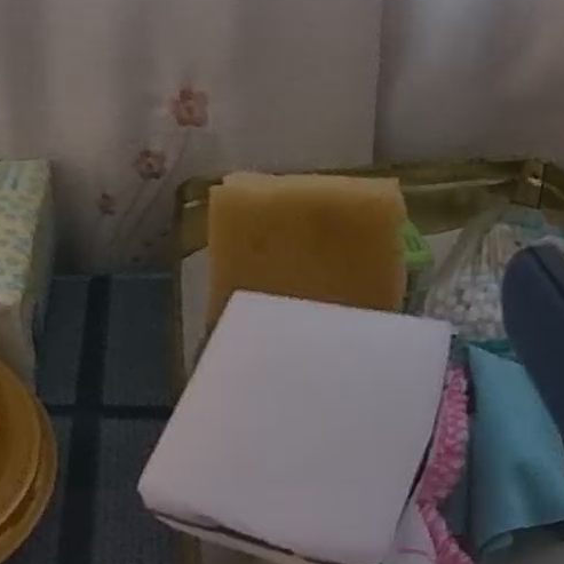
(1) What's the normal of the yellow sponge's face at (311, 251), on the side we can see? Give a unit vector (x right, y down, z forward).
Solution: x=-0.11, y=0.19, z=-0.98
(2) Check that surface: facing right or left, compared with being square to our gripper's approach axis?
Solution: left
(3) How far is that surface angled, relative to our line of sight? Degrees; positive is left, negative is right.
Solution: 4
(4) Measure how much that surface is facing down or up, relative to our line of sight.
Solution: 8 deg down
